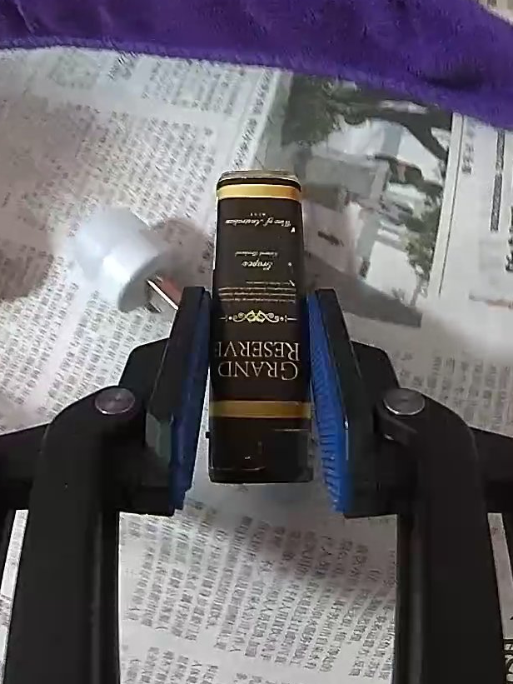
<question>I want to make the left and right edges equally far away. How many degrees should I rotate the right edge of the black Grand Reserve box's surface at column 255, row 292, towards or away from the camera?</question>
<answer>turn it towards the camera by 1°</answer>
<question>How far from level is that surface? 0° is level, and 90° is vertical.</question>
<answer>8°</answer>
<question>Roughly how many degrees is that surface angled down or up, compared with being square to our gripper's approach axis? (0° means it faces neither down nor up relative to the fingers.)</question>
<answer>up by 44°</answer>
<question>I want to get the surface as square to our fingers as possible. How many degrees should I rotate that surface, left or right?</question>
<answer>turn it left by 1°</answer>
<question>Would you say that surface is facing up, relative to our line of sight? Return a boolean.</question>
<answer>true</answer>
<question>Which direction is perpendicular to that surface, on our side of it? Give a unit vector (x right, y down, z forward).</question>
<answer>[0.02, -0.18, -0.98]</answer>
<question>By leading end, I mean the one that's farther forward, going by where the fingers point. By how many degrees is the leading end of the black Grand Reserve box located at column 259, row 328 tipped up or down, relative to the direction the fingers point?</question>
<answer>up by 47°</answer>
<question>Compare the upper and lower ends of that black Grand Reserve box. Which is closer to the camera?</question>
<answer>lower</answer>
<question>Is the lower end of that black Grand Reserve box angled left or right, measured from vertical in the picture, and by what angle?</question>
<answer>right by 1°</answer>
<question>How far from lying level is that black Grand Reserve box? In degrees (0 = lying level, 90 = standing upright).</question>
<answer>0°</answer>
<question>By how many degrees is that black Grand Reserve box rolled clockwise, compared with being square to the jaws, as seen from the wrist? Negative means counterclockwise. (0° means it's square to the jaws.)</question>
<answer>-2</answer>
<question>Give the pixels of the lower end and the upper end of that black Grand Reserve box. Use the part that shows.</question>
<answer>column 262, row 483 and column 256, row 171</answer>
